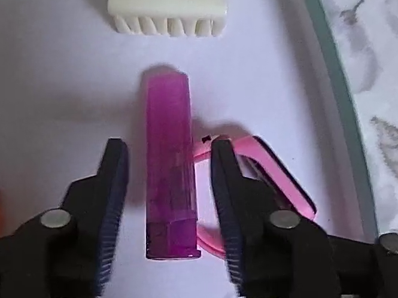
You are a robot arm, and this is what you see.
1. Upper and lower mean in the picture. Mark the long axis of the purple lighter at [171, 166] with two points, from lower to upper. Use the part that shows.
[175, 259] and [166, 72]
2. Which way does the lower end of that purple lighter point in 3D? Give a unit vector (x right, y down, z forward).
[0.08, 0.92, -0.38]
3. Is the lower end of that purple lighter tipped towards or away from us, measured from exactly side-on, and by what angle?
21 deg towards.
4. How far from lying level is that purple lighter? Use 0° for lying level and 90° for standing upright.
20 deg.
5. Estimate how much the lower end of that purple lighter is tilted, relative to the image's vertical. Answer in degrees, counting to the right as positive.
3
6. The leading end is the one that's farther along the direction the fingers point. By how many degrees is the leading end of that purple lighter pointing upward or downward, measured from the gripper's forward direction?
38 deg up.
